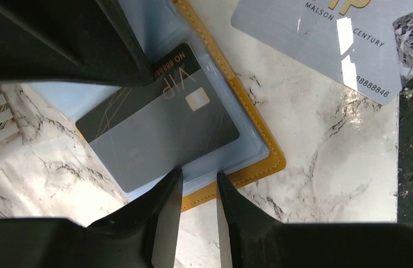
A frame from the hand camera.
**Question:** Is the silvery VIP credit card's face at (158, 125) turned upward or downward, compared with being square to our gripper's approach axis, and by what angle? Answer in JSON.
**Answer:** {"direction": "up", "degrees": 24}

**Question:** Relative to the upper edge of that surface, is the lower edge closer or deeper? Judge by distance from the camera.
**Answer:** deeper

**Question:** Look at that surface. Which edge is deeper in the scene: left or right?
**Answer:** left

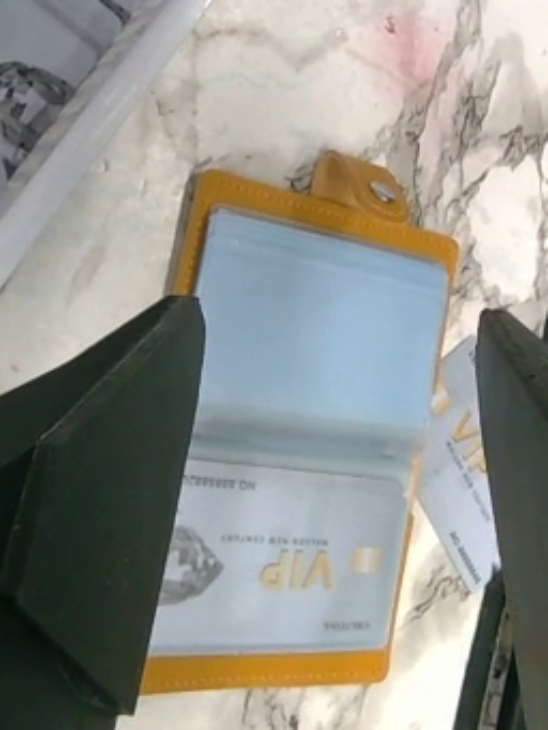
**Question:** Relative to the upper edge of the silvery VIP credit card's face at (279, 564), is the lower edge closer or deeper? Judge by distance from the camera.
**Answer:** deeper

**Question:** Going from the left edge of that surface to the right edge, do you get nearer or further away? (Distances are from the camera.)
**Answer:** further away

